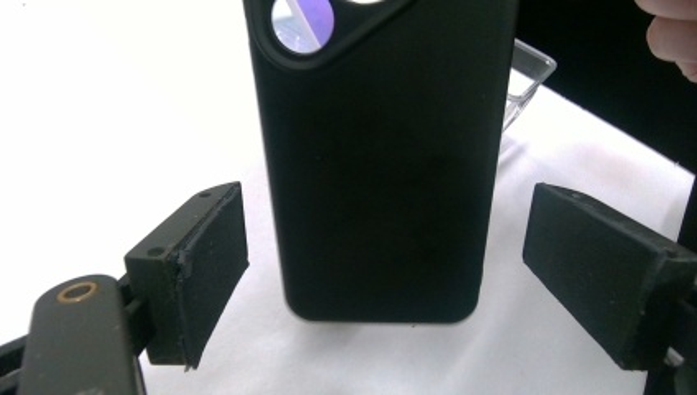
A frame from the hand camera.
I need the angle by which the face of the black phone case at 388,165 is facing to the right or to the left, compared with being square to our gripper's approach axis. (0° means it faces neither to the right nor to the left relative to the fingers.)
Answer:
2° left
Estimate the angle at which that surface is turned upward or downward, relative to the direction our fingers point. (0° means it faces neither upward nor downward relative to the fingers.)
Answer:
5° down
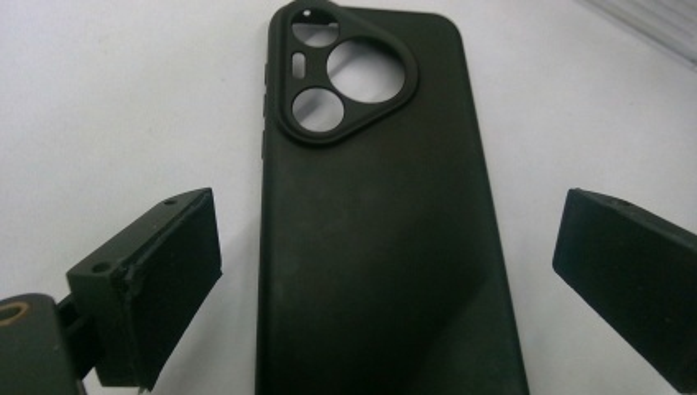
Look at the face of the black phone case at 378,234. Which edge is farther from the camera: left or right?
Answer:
right
